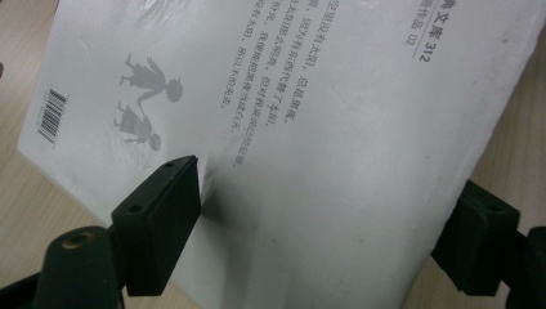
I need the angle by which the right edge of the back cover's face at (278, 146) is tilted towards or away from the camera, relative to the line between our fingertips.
29 deg towards
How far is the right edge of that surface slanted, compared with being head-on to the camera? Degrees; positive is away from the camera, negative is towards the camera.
-28
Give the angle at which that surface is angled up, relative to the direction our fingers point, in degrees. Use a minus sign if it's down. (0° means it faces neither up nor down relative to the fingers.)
22
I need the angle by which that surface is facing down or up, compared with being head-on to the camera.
6 deg up
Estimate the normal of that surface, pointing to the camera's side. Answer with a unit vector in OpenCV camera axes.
x=-0.48, y=-0.07, z=-0.87
